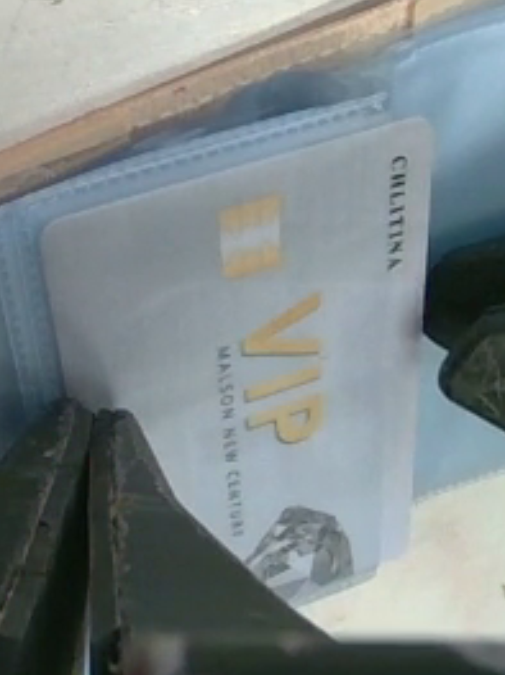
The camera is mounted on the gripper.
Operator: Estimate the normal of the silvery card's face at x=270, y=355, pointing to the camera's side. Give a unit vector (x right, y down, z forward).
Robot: [0.45, 0.52, -0.73]
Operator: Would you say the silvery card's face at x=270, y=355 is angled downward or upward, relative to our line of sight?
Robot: downward
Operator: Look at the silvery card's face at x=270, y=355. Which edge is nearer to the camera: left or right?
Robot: the left edge
